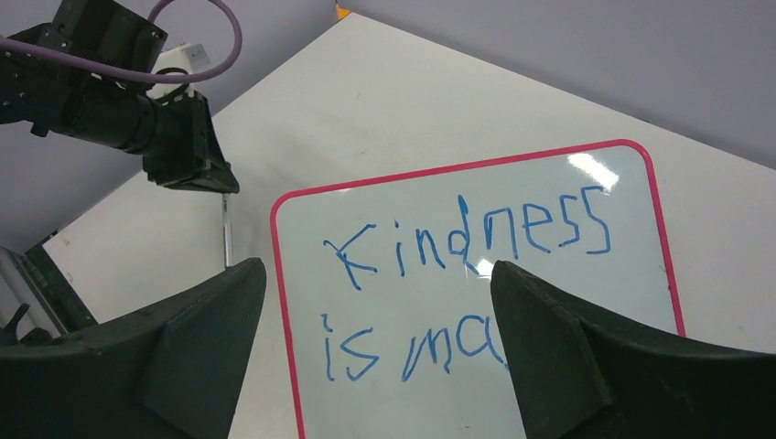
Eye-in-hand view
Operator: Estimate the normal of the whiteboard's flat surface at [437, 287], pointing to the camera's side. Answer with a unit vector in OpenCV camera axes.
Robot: x=-0.07, y=-0.05, z=-1.00
